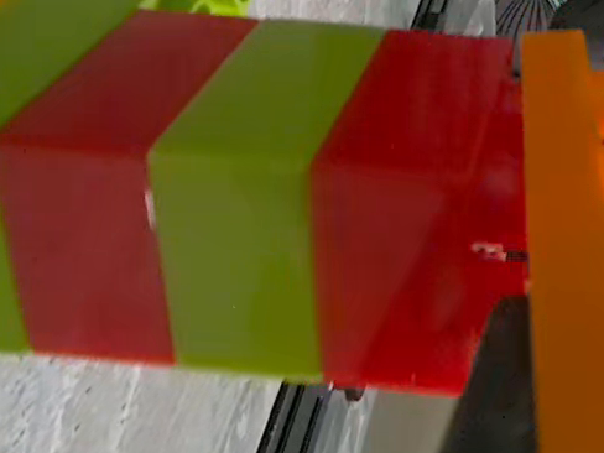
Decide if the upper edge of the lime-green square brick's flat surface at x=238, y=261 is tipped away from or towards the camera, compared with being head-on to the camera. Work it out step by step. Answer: Normal (right, down, forward): [-0.33, 0.63, -0.71]
Result: Towards.
